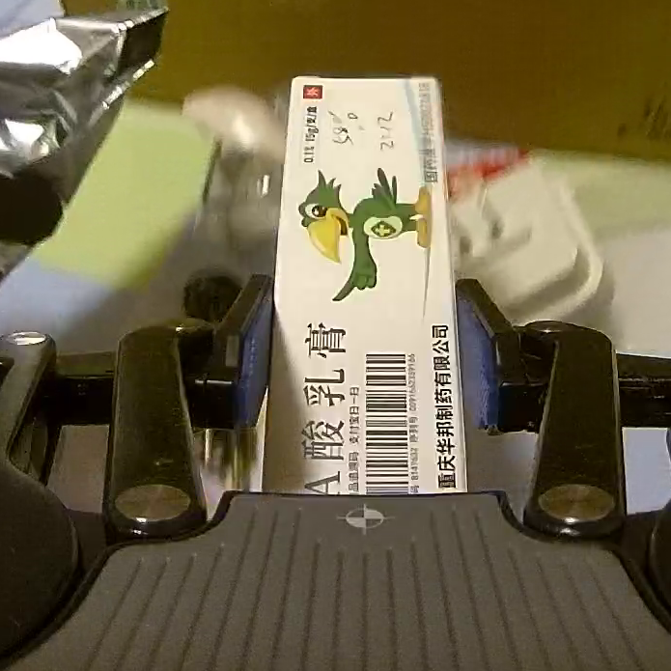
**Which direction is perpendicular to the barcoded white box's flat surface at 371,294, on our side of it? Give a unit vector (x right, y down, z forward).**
(-0.05, -0.37, -0.93)

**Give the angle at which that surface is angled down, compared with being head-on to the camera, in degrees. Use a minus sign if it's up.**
-25

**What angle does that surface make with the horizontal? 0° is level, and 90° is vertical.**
10 degrees

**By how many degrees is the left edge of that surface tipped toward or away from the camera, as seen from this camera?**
0 degrees

